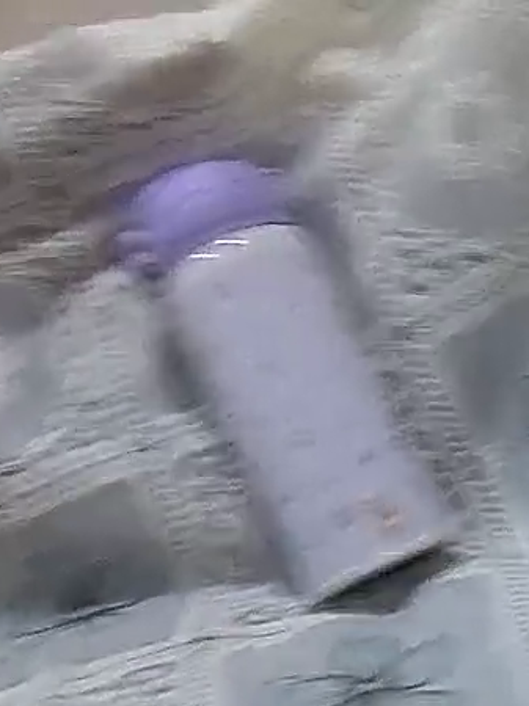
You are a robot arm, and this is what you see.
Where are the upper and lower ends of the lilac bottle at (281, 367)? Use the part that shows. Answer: (176, 167) and (385, 571)
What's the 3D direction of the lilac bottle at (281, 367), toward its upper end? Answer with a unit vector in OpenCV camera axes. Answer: x=-0.43, y=-0.86, z=0.28
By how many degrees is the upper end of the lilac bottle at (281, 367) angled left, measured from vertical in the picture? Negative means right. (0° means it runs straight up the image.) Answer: 27
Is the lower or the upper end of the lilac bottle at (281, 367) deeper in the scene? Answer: upper
